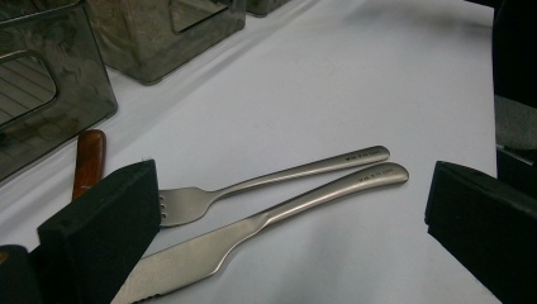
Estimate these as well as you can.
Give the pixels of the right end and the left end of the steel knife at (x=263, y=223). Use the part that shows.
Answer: (x=399, y=158) and (x=109, y=297)
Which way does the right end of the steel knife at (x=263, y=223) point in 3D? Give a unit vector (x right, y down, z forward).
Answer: x=0.87, y=-0.32, z=0.37
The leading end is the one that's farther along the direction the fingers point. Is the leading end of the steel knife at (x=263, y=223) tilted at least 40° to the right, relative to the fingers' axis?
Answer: Yes.
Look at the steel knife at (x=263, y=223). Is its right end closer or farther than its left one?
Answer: Farther.
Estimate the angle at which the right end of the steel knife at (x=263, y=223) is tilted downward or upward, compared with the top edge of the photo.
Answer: 26° up.
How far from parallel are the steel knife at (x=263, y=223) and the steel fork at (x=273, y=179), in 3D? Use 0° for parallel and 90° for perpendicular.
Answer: 7°.
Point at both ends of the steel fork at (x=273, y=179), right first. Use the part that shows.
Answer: (x=387, y=147) and (x=158, y=211)
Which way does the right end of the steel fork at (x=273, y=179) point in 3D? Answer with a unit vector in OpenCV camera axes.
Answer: x=0.92, y=-0.22, z=0.31
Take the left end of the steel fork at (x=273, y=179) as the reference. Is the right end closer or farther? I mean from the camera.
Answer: Farther.
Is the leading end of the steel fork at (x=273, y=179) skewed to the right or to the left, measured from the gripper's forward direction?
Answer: Right.
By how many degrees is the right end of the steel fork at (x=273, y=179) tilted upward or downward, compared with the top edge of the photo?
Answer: 15° up.
